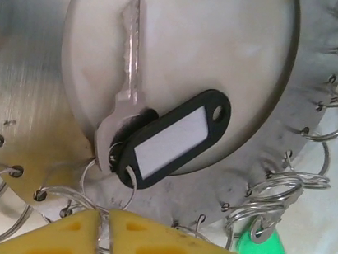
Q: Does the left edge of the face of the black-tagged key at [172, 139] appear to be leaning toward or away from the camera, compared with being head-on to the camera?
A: Toward.
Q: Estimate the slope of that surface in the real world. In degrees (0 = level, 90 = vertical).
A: 4 degrees.
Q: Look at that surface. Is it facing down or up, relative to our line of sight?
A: Down.
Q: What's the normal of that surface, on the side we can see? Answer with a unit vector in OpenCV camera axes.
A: [0.56, 0.33, -0.76]
